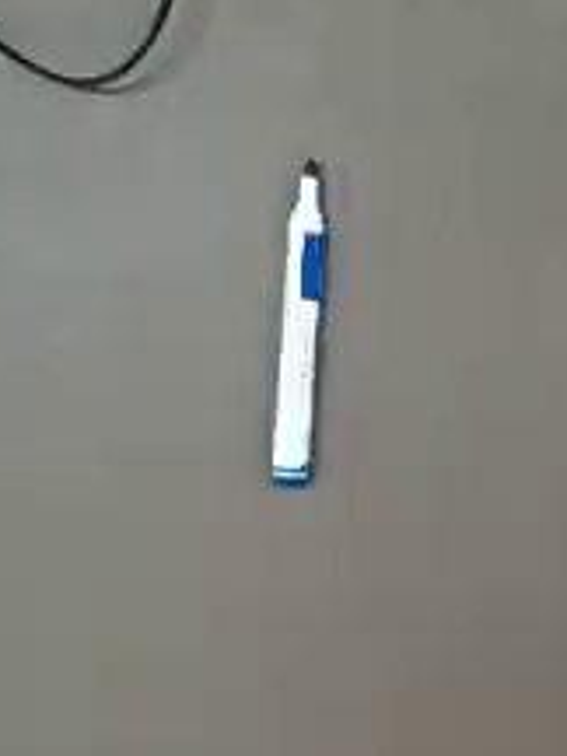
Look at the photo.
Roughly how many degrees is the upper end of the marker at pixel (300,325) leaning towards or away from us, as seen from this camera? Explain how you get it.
Ends: upper (311,162); lower (289,485)
Axis, lower to upper (right, down, forward): [0.07, -1.00, -0.03]
Result: 0°
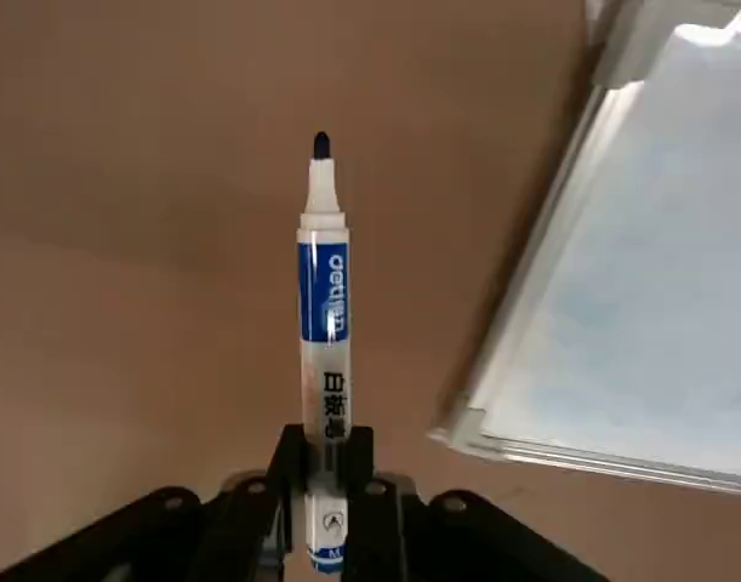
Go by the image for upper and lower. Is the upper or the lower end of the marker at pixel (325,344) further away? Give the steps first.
Ends: lower (328,573); upper (322,132)
Axis, upper to lower (right, down, forward): [-0.01, 0.98, 0.18]
Result: the lower end
